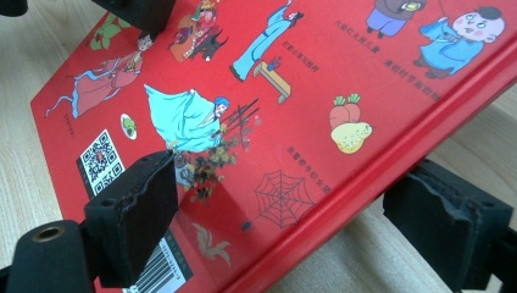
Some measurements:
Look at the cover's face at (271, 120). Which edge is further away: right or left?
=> left
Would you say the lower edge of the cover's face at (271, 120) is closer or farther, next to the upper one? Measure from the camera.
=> closer
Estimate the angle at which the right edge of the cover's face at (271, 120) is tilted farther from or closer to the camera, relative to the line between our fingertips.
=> 24 degrees closer
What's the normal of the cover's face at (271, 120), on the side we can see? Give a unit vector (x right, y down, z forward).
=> x=-0.40, y=-0.24, z=-0.88
